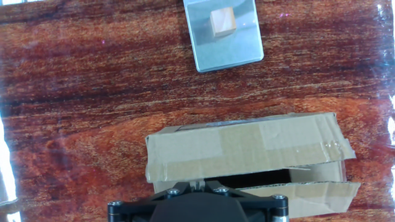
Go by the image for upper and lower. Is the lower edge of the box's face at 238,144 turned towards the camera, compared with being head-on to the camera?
Yes.
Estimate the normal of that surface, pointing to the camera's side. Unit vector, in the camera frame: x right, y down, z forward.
x=-0.10, y=-0.54, z=-0.83
